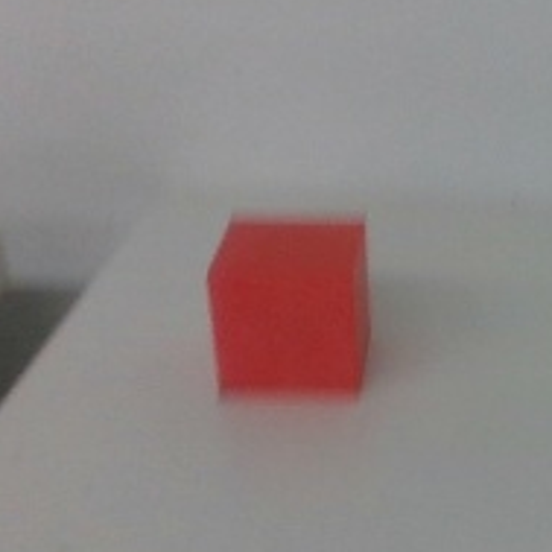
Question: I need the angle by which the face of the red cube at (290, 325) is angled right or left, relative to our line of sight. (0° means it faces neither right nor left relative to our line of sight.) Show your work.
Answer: Normal (right, down, forward): x=-0.16, y=0.47, z=-0.87
Result: Left by 10°

